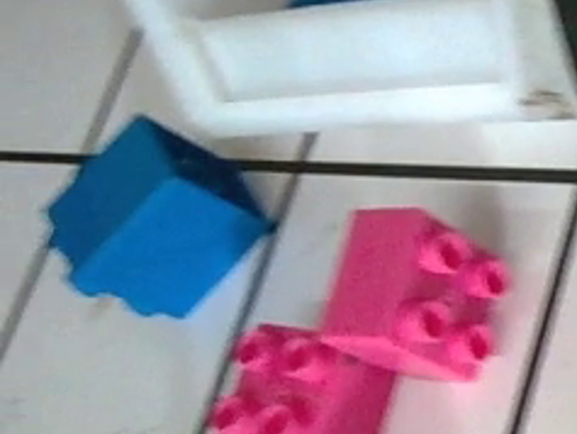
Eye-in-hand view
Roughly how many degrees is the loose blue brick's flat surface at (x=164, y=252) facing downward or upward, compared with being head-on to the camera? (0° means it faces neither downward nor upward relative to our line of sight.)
36 degrees down.
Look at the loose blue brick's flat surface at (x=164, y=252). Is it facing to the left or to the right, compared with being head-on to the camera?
Right.
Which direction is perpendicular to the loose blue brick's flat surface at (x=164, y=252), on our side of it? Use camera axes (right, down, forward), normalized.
x=0.33, y=0.55, z=-0.77
